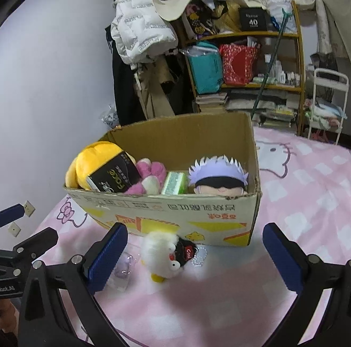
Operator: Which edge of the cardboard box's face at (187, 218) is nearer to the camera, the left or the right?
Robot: right
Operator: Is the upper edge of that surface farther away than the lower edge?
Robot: no
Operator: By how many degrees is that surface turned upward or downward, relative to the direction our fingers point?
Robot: 34° down
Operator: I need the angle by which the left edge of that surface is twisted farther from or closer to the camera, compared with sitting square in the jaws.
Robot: 9° farther
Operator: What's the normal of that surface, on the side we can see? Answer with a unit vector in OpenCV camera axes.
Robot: [-0.24, 0.73, -0.64]
